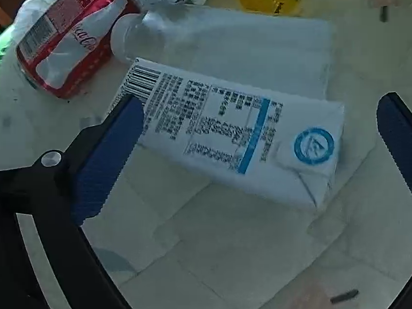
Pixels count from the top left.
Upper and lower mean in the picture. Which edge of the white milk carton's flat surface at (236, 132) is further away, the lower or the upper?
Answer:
The upper edge
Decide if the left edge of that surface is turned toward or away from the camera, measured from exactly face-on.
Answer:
Away from the camera
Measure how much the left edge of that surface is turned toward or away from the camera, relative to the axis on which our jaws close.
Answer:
14° away from the camera
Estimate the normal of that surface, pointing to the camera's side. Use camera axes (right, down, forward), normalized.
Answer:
x=-0.39, y=-0.15, z=-0.91
